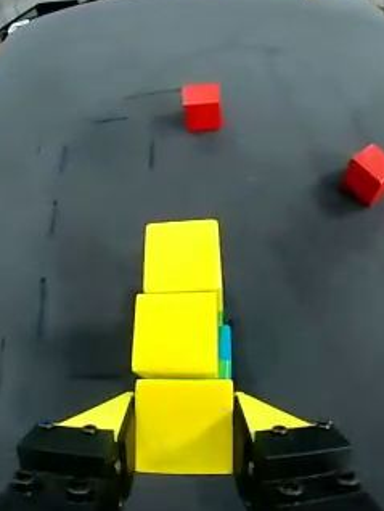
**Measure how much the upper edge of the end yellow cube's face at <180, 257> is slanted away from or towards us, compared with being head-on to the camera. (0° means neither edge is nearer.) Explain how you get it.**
Normal (right, down, forward): [-0.08, -0.41, -0.91]
Result: 24° away from us

